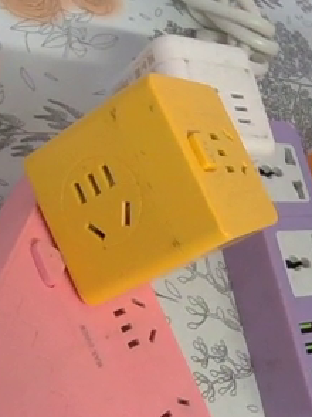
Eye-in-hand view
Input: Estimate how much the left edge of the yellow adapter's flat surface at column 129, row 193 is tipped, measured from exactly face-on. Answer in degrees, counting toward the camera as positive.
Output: -30
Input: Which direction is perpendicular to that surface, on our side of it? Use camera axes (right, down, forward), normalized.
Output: [-0.46, 0.09, -0.88]
